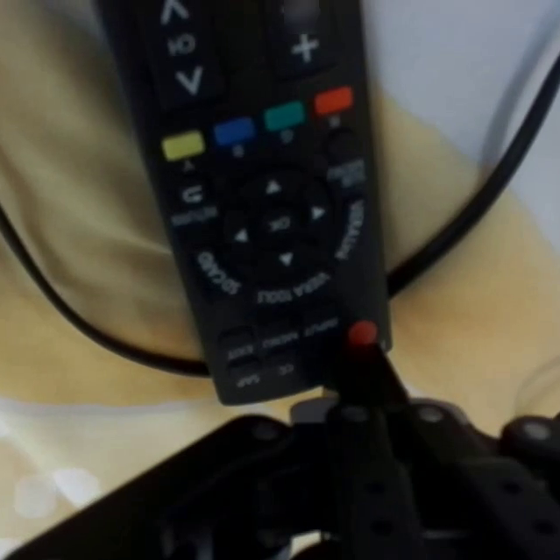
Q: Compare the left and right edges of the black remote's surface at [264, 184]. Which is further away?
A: The right edge
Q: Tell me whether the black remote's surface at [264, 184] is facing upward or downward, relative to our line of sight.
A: Down
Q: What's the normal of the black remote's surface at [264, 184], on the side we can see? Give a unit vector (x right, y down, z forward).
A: x=0.21, y=0.46, z=-0.86
